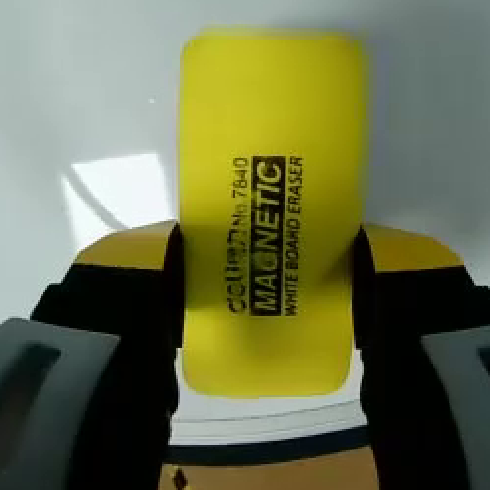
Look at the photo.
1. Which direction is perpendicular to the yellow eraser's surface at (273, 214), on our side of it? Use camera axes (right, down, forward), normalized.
[-0.03, 0.34, -0.94]
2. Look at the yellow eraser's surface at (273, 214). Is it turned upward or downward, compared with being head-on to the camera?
Down
